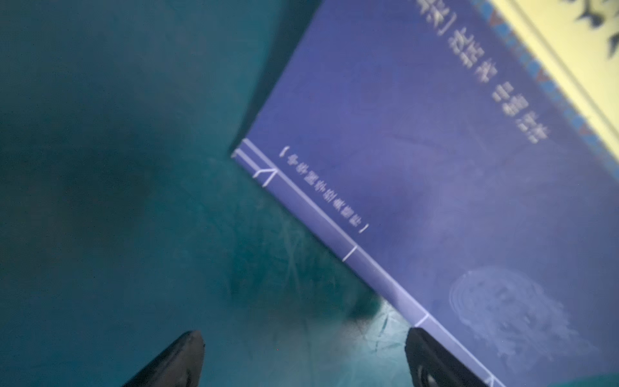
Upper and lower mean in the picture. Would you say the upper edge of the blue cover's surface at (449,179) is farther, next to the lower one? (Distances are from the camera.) No.
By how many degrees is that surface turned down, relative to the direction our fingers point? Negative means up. -10
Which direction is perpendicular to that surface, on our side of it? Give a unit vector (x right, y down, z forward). x=-0.06, y=0.26, z=-0.96
